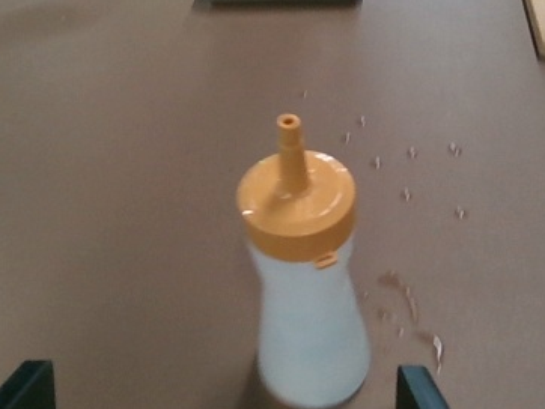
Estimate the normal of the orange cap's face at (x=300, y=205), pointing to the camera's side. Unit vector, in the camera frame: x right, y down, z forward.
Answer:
(-0.05, -0.48, -0.87)
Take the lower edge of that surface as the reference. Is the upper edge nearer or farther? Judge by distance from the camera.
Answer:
Farther.
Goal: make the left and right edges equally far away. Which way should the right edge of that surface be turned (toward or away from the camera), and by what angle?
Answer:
Turn it away from the camera by 1 deg.
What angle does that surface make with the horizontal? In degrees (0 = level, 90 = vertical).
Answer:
13 deg.
